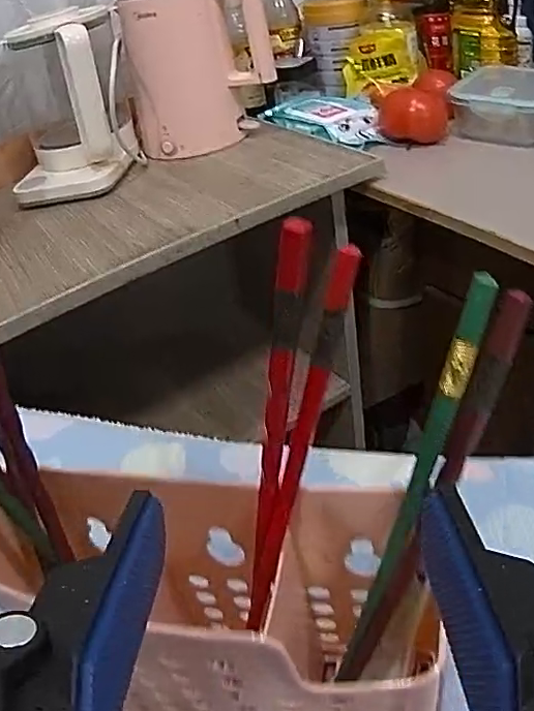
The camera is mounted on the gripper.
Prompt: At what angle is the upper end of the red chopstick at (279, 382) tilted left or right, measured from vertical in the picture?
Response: 6 degrees right

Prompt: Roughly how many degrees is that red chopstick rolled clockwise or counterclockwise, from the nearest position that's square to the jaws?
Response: 6 degrees clockwise

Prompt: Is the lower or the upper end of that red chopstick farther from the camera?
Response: lower

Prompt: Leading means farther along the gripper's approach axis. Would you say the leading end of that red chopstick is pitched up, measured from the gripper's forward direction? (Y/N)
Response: N

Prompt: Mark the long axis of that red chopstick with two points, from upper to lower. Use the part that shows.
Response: (297, 217) and (262, 546)

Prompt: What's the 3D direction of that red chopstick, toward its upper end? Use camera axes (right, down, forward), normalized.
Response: (0.08, -0.85, -0.51)

